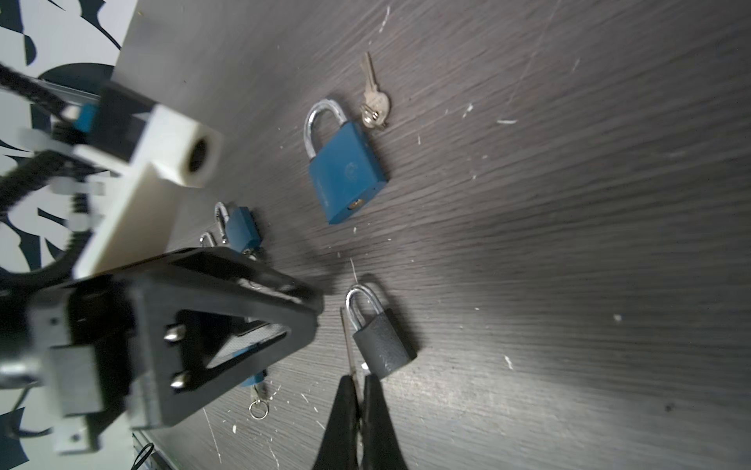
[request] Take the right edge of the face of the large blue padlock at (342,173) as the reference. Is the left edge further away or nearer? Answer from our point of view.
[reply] further away
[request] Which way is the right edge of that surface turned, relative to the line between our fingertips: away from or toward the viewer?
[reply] toward
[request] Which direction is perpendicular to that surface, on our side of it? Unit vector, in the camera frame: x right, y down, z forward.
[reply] (-0.56, 0.03, -0.83)
